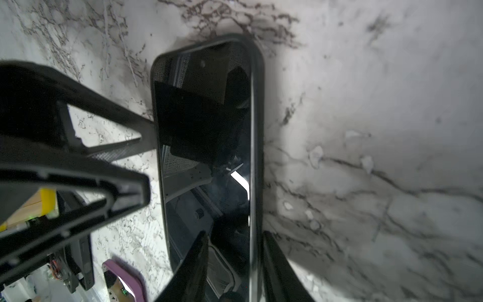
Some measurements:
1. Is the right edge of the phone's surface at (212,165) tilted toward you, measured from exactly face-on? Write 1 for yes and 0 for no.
1
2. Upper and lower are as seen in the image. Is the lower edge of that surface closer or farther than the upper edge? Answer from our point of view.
Farther.
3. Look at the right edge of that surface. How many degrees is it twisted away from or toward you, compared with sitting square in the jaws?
Toward me by 31 deg.
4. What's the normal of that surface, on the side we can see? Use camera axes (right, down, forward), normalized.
x=-0.47, y=0.19, z=-0.86
